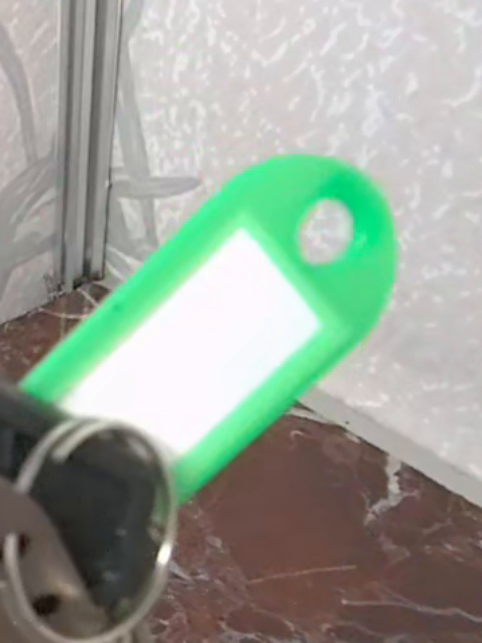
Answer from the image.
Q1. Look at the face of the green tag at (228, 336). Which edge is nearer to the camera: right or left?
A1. Left.

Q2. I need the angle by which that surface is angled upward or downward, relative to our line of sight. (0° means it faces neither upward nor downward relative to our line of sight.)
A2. 5° down.

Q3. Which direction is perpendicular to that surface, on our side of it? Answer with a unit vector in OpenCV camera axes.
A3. x=0.29, y=0.07, z=-0.96

